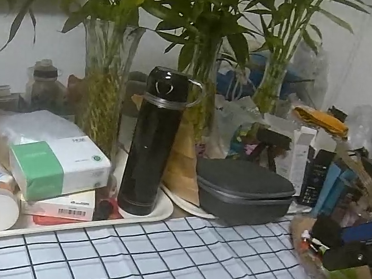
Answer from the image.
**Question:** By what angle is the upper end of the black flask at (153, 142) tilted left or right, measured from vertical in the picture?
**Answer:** 18° right

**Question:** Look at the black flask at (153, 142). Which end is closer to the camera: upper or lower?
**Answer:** The upper end

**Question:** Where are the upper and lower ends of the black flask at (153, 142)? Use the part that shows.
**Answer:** (176, 71) and (128, 213)

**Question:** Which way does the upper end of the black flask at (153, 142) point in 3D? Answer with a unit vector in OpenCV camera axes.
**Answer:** (0.35, -0.89, -0.28)

